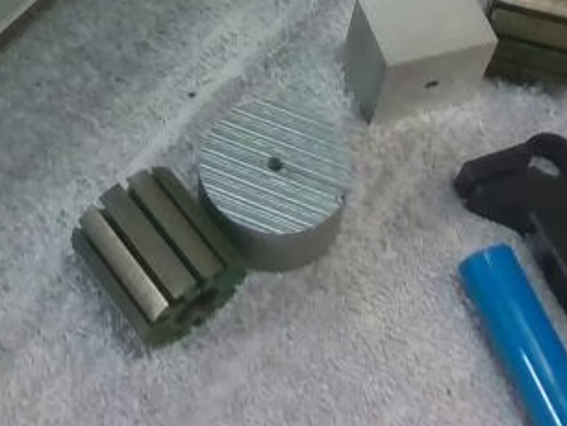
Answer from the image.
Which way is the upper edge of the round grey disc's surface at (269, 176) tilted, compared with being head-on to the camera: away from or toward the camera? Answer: away
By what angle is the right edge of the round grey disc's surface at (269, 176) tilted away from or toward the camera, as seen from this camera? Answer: 7 deg away
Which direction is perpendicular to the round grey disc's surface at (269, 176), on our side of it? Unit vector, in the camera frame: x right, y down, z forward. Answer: (0.12, -0.46, -0.88)
